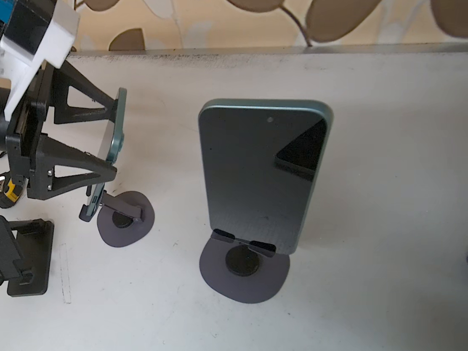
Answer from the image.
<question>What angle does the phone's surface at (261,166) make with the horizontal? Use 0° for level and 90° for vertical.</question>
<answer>84°</answer>
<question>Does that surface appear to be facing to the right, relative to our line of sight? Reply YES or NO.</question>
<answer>NO</answer>
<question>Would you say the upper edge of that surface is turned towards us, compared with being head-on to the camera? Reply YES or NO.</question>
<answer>YES</answer>
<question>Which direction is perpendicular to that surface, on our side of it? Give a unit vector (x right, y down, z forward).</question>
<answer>[-0.31, 0.72, -0.62]</answer>
